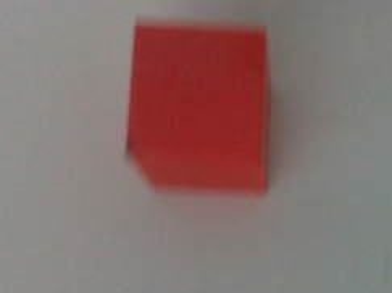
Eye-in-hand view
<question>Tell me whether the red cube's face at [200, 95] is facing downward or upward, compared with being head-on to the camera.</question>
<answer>up</answer>
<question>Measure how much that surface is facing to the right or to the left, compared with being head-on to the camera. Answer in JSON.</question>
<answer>{"direction": "left", "degrees": 5}</answer>
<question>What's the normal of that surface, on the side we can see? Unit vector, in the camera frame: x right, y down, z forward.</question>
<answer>x=-0.10, y=-0.25, z=-0.96</answer>
